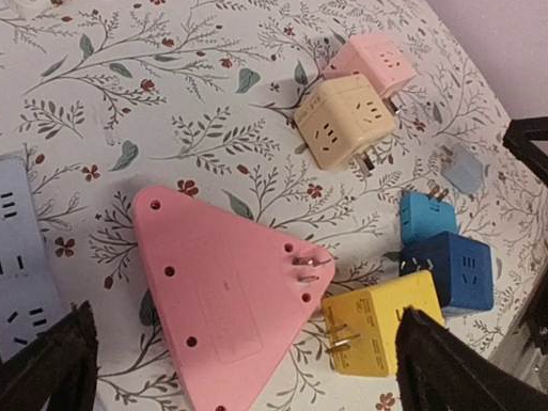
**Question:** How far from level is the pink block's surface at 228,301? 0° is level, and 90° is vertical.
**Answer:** 1 degree

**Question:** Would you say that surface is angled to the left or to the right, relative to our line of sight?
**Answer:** right

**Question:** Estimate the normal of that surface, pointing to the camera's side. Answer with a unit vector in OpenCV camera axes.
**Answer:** (0.39, -0.31, -0.87)

